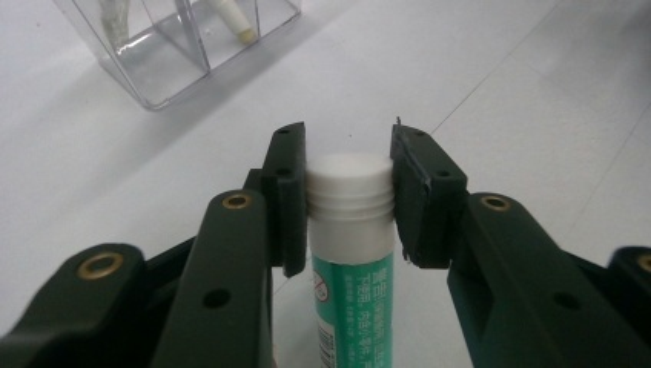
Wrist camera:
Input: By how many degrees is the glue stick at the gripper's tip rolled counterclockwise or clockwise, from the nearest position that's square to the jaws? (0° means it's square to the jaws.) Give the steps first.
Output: Ends: upper (346, 153); lower (356, 367)
Axis, lower to upper (right, down, forward): [-0.05, -1.00, -0.08]
Fingers: [0.00, -0.30, 0.95]
Result: 3 degrees CCW
